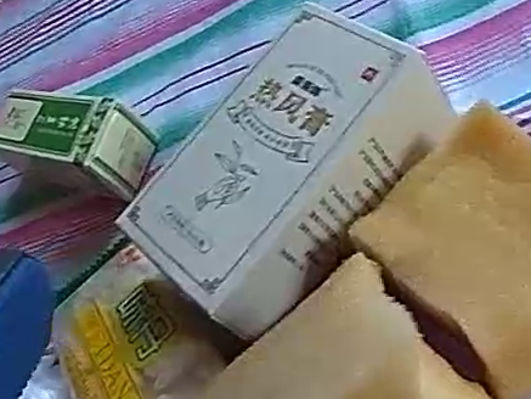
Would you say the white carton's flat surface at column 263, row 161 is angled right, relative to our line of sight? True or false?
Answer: False.
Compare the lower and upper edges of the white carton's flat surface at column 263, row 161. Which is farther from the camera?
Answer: The upper edge.
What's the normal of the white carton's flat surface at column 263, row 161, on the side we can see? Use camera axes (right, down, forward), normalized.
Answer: (-0.44, -0.44, -0.78)
